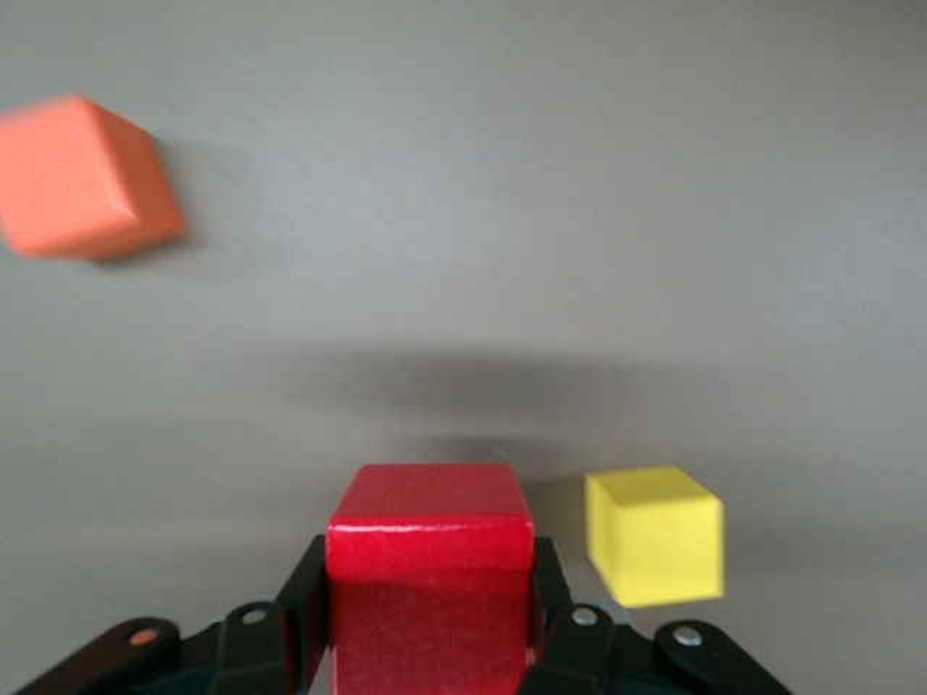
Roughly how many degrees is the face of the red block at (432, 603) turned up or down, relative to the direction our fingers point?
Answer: 0 degrees
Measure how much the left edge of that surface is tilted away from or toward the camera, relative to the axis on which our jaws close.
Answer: 3 degrees toward
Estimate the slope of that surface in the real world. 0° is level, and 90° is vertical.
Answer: 3 degrees
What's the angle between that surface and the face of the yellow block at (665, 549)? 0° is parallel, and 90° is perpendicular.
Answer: 2 degrees
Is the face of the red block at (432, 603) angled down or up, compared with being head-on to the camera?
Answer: down
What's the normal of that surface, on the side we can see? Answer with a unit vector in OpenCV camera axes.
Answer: (0.04, 0.07, -1.00)
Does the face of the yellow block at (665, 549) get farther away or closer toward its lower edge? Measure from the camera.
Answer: farther away
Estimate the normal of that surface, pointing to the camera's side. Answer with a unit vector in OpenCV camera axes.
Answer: (0.01, 0.09, -1.00)
